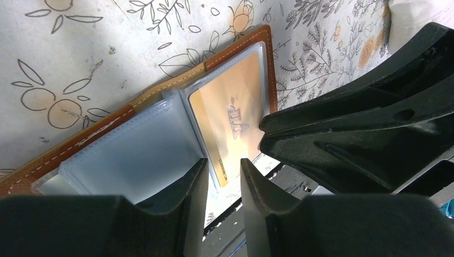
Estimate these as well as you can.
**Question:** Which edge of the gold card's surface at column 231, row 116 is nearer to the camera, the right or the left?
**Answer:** Left

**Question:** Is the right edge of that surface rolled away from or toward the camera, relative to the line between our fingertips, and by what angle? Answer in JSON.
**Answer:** {"direction": "away", "degrees": 44}

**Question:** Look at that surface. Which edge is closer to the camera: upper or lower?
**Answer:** Upper

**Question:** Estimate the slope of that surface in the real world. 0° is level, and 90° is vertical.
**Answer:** 2°

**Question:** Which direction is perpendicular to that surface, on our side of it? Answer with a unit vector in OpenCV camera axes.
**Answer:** (0.69, 0.36, -0.63)

